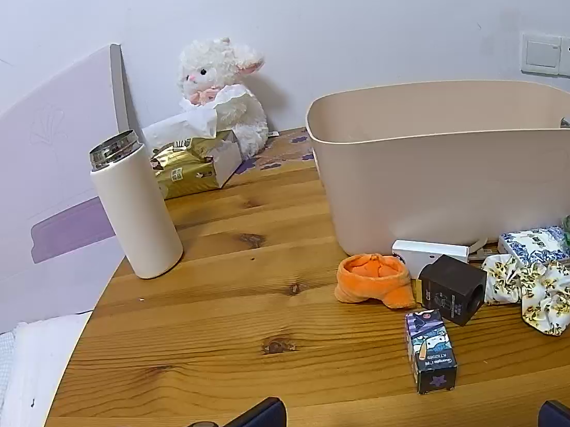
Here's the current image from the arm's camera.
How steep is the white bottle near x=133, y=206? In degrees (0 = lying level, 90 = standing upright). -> 88 degrees.
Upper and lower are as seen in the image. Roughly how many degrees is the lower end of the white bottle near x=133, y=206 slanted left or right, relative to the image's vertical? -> Right by 22 degrees.
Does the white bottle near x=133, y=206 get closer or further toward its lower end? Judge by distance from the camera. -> Further.
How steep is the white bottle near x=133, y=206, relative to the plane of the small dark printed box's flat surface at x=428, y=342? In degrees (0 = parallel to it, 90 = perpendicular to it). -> 88 degrees.
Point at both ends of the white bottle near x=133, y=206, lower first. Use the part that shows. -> x=163, y=273 and x=109, y=139
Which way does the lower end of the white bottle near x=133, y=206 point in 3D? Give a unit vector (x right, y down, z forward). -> x=0.21, y=0.86, z=0.47
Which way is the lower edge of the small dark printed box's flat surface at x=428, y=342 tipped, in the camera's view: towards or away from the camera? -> Towards the camera.
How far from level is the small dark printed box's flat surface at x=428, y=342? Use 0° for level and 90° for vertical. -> 1 degree.
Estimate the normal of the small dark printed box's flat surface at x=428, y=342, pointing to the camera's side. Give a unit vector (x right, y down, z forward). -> x=-0.23, y=-0.86, z=-0.45
